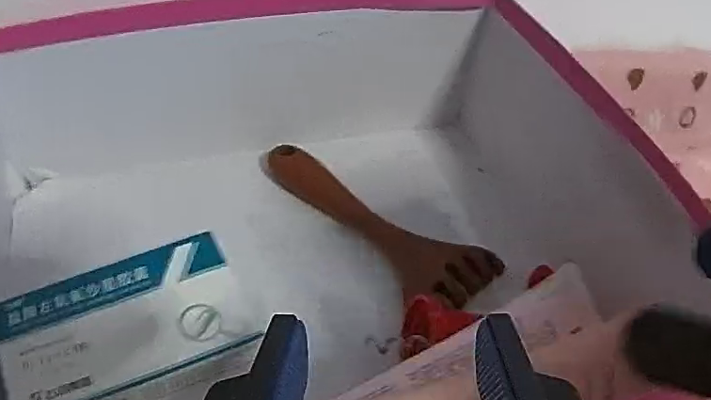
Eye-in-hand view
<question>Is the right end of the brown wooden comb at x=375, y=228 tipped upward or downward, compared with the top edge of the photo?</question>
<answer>down</answer>
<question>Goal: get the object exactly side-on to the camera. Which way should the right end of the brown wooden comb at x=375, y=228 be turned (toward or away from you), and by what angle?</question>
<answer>turn it away from me by 23 degrees</answer>
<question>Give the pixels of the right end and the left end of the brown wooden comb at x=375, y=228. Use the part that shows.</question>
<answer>x=483, y=302 and x=268, y=153</answer>
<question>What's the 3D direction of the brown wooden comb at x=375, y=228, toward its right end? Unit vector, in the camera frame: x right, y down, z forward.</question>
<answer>x=0.75, y=0.51, z=-0.43</answer>
